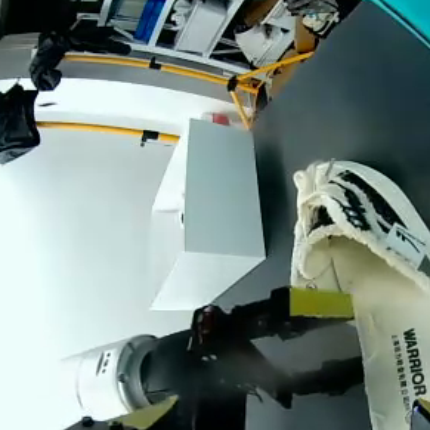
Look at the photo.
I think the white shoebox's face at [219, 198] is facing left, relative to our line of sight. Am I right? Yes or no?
No

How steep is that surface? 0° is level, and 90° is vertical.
88 deg

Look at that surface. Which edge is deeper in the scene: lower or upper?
Upper

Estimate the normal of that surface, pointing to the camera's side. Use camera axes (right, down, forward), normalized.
(0.37, -0.48, -0.79)

